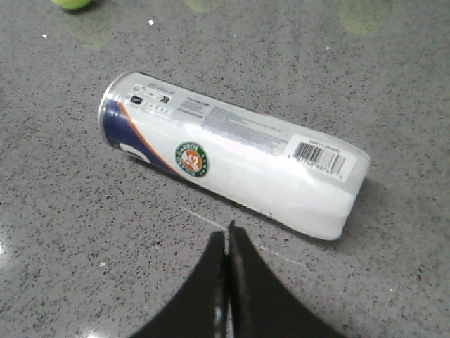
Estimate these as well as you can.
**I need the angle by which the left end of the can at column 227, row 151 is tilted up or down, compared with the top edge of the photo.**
up by 23 degrees

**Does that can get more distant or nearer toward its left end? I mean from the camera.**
more distant

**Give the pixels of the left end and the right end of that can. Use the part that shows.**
column 102, row 98 and column 353, row 204

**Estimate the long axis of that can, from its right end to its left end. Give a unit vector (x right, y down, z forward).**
x=-0.87, y=-0.38, z=0.31

